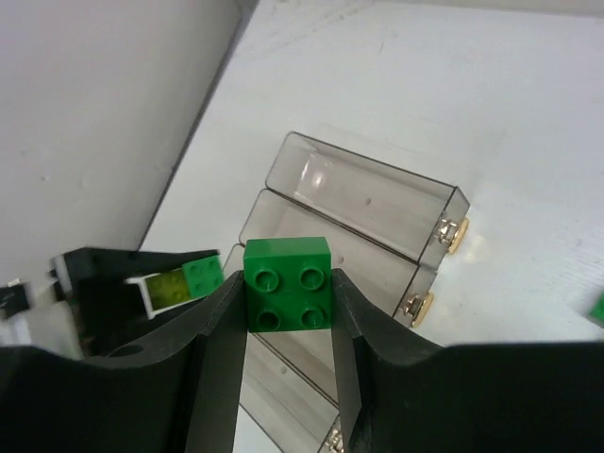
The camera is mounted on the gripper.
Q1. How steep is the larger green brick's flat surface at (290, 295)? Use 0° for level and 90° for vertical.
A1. 43°

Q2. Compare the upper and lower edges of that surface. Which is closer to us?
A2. upper

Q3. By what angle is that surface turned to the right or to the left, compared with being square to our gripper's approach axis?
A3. 3° right

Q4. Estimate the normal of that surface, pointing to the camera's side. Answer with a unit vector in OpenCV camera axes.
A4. [0.03, 0.20, -0.98]

